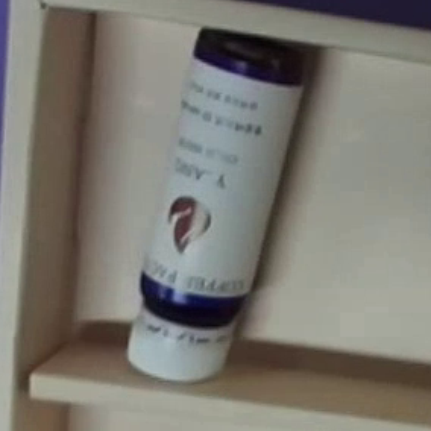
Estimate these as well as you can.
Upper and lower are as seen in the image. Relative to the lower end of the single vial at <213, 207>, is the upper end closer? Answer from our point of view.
Yes.
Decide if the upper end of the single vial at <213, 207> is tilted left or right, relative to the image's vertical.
Right.
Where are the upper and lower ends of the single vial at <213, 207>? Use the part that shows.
<255, 34> and <171, 382>
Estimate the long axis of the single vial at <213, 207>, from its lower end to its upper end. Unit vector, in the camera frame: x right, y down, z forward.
x=0.22, y=-0.93, z=-0.28
